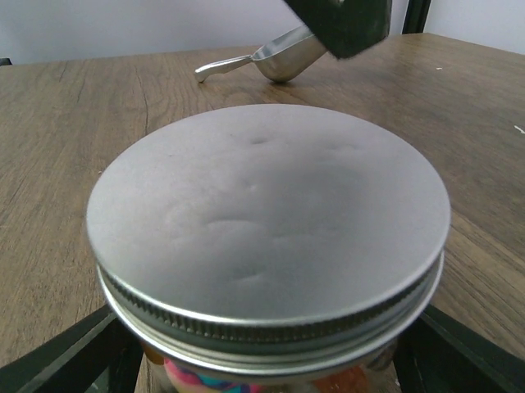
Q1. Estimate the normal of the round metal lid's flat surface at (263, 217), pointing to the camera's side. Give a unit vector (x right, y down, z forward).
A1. (-0.02, -0.75, -0.67)

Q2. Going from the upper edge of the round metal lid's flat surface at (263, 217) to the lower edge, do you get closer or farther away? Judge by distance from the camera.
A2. Closer

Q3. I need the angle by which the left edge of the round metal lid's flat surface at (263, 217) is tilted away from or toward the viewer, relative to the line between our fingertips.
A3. Away by 1 degree

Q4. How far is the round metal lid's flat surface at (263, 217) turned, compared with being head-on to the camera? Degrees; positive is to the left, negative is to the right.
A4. 1

